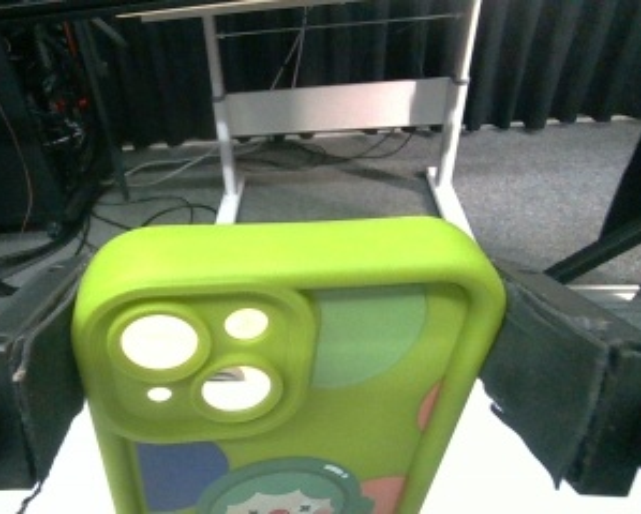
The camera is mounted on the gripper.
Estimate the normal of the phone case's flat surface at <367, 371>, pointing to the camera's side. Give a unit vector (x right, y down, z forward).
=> [0.25, 0.46, -0.85]
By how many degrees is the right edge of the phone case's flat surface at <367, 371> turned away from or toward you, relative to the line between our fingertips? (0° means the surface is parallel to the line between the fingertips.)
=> Away from me by 5°
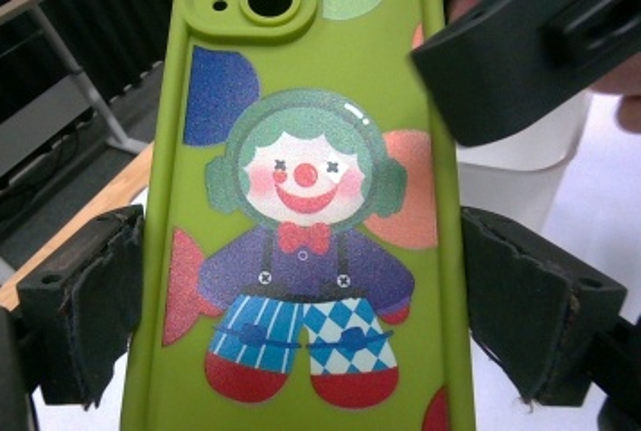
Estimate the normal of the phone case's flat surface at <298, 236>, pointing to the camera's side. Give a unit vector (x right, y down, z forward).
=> [0.10, -0.25, -0.96]
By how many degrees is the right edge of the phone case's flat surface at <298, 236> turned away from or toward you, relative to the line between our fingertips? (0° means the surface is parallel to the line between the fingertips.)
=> Toward me by 2°
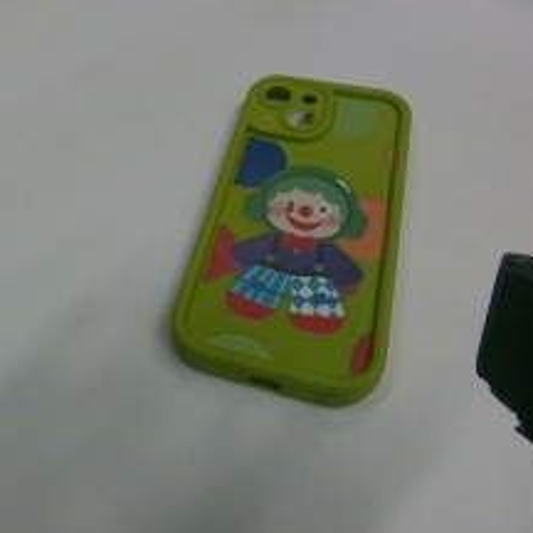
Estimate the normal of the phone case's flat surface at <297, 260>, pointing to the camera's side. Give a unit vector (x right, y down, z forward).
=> [0.07, -0.52, -0.85]
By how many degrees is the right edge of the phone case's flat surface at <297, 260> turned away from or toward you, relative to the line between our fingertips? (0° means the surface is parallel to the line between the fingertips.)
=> Toward me by 5°
